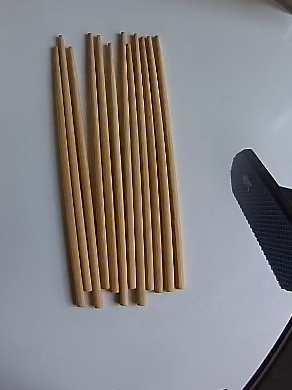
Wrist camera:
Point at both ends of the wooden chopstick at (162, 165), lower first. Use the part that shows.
(169, 291) and (148, 37)
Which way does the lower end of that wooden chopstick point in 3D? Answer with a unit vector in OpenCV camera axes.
x=0.06, y=0.98, z=-0.17
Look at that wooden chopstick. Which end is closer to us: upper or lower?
Lower.
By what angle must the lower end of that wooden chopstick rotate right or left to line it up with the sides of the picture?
Turn it 5 degrees left.
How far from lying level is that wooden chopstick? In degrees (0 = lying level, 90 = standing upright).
0 degrees.
